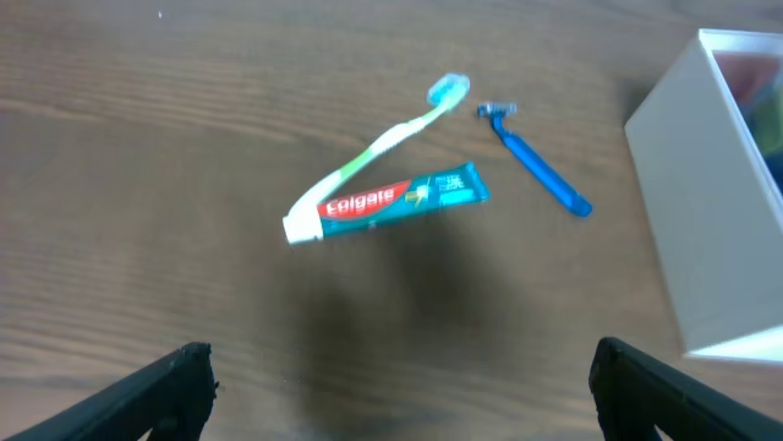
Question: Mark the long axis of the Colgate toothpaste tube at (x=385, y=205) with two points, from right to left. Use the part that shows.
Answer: (x=485, y=178) and (x=286, y=232)

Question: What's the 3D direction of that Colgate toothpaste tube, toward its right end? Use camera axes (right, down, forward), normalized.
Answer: (0.94, -0.26, 0.23)

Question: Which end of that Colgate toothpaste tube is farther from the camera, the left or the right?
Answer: right

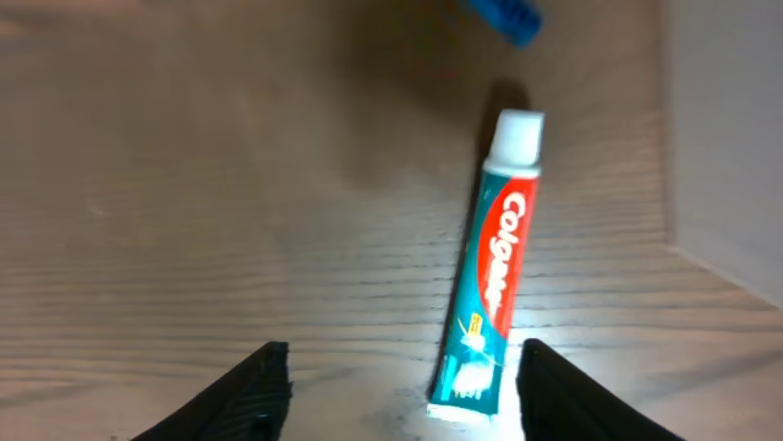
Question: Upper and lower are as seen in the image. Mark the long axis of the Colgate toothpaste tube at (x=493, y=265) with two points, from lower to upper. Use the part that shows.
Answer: (x=459, y=424) and (x=524, y=111)

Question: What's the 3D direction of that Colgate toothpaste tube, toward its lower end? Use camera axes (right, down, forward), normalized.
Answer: (-0.12, 0.95, 0.28)

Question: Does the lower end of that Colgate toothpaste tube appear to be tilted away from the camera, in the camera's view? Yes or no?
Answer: yes

